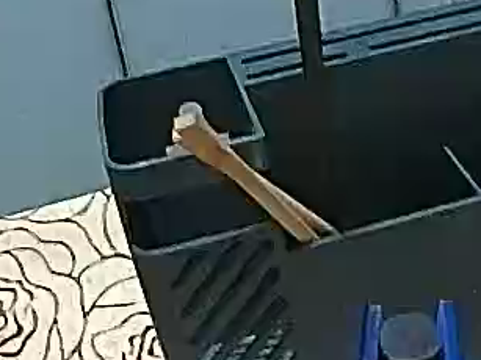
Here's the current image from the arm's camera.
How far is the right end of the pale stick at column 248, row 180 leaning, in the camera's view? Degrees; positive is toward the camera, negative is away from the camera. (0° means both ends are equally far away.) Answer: -49
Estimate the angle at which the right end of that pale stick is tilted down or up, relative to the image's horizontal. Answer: Down by 40 degrees.
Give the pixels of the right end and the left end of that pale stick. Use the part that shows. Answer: column 326, row 245 and column 171, row 115
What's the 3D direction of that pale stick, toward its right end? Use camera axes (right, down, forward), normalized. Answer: (0.52, 0.43, 0.74)
